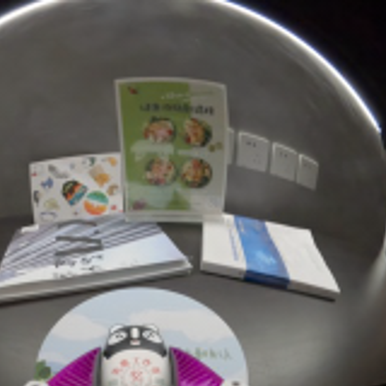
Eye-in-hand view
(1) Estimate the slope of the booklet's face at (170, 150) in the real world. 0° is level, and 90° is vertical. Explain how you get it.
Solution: Normal (right, down, forward): (0.18, 0.27, -0.95)
Up: (0.12, -0.96, -0.25)
Result: 90°
